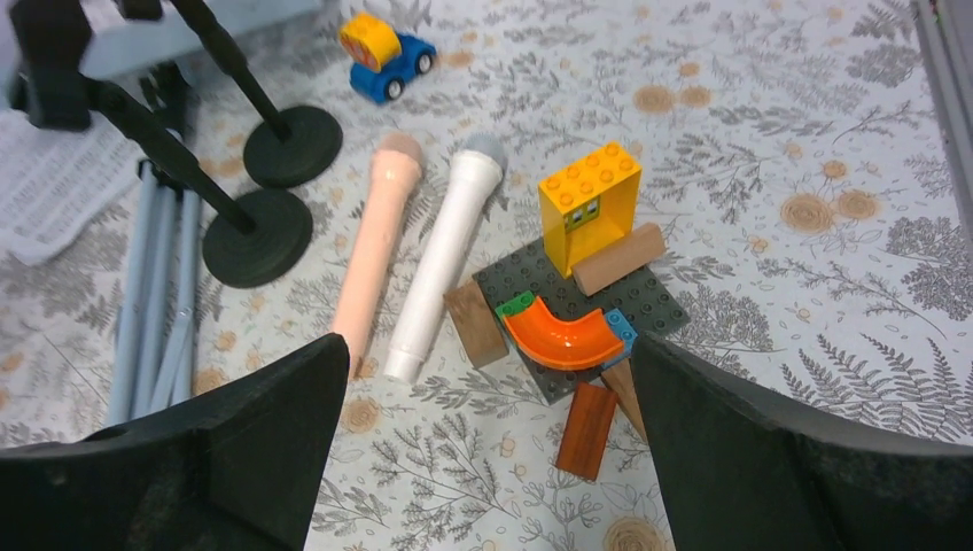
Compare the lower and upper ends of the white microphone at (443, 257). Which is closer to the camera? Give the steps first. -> Ends: upper (489, 134); lower (397, 379)
Axis, lower to upper (right, down, forward): (0.30, -0.89, 0.33)
Result: Lower
